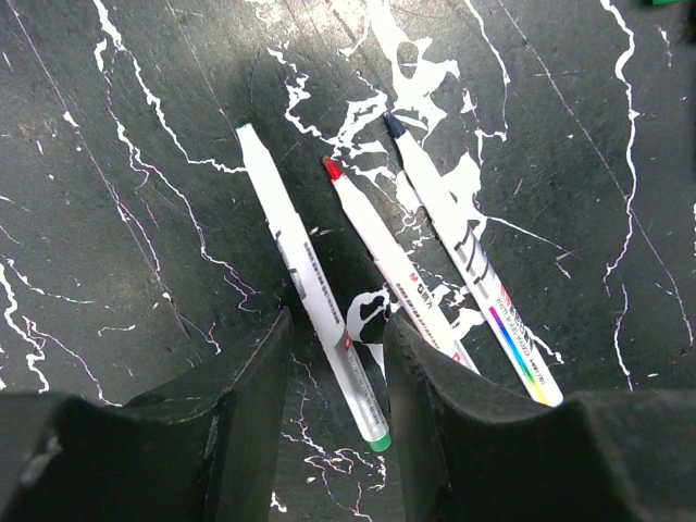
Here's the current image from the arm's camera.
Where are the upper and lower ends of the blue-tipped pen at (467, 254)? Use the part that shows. (386, 114) and (553, 407)
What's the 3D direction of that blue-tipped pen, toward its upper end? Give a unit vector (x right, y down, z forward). (-0.54, -0.78, -0.32)
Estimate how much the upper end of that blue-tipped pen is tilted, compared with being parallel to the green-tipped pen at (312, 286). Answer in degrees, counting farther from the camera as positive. -2
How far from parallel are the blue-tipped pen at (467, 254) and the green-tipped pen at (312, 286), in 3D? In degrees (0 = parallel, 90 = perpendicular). 13°.
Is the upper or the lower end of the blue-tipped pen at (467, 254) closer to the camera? Upper.
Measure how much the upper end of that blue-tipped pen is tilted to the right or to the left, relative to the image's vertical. 30° left.
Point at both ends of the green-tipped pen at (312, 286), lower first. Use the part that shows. (383, 450) and (242, 124)
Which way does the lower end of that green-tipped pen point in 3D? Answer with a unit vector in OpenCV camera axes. (0.34, 0.87, 0.35)
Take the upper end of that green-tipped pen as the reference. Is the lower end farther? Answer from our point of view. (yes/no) Yes.
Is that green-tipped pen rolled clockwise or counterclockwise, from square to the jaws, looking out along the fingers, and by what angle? 23° CCW.
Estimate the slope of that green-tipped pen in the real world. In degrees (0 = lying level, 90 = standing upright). 3°.
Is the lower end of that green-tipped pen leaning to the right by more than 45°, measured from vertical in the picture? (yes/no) No.
